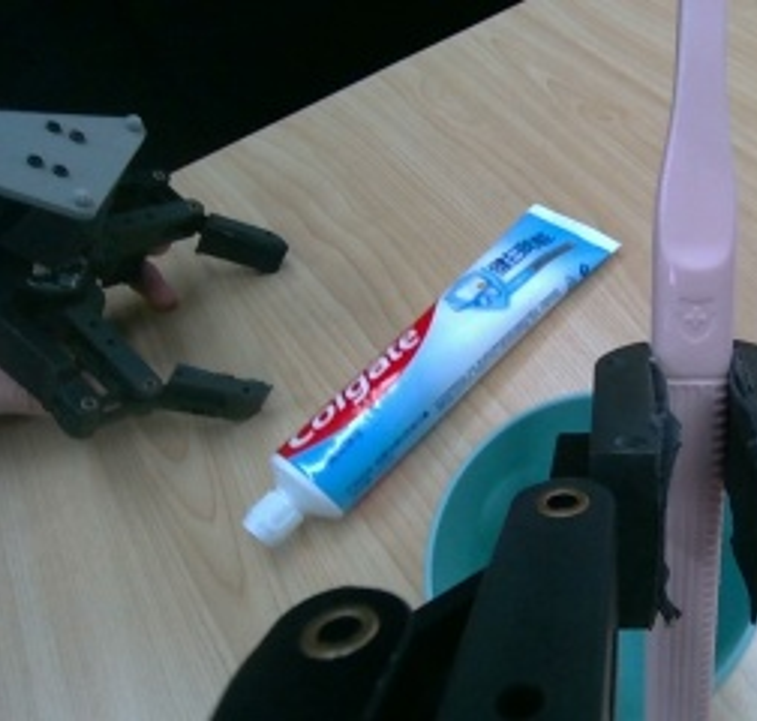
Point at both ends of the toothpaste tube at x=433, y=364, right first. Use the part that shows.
x=590, y=215 and x=254, y=536
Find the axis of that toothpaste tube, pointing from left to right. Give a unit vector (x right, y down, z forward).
(0.70, -0.67, 0.25)
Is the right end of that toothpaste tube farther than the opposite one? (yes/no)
Yes.
